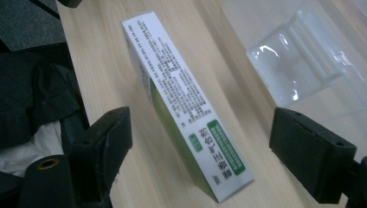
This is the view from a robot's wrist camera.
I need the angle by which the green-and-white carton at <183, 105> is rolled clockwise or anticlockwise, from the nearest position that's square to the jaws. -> anticlockwise by 33 deg
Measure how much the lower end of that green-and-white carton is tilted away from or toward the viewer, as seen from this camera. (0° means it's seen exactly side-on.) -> toward by 17 deg
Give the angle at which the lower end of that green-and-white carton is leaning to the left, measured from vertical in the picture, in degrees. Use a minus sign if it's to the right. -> -29
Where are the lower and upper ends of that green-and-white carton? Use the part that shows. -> <233, 194> and <133, 15>
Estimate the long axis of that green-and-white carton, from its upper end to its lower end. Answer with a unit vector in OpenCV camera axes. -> [0.47, 0.85, -0.23]
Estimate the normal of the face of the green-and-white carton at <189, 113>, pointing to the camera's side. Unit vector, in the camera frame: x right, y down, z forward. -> [0.08, -0.30, -0.95]
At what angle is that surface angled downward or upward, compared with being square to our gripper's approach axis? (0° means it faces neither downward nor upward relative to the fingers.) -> up by 35 deg
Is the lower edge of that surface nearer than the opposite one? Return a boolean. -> true
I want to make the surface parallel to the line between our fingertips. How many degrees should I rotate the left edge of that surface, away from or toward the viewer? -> turn it away from the viewer by 4 deg
